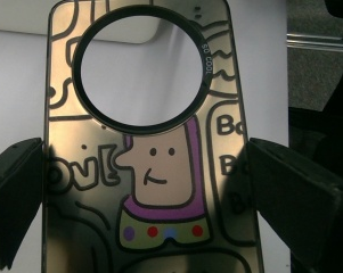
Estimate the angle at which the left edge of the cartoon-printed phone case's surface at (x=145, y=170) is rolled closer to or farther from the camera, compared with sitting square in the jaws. Farther by 3 degrees
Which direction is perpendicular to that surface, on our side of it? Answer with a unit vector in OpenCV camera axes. x=0.15, y=-0.22, z=-0.96
